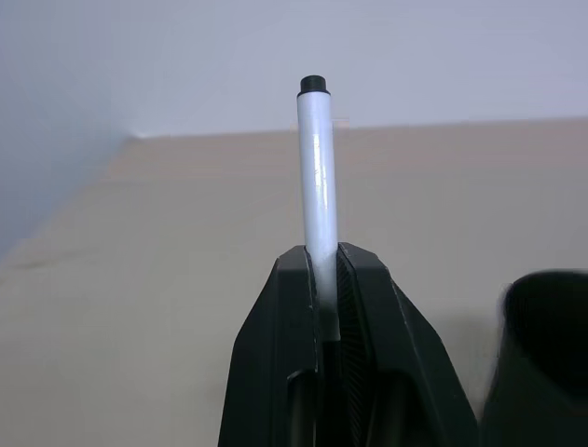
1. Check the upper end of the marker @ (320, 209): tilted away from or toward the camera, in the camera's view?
away from the camera
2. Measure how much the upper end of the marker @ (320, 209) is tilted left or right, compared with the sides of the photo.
left by 5 degrees
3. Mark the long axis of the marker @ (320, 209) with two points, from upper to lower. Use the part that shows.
(309, 75) and (331, 341)
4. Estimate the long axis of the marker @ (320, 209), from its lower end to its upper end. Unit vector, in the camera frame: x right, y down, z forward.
[-0.06, -0.97, 0.23]
